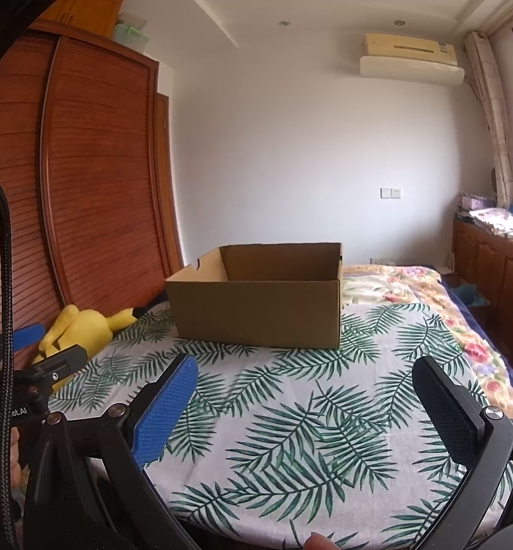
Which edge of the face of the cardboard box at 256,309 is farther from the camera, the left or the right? left
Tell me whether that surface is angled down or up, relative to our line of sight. down
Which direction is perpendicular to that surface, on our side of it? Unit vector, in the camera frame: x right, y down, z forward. [-0.30, 0.40, -0.87]
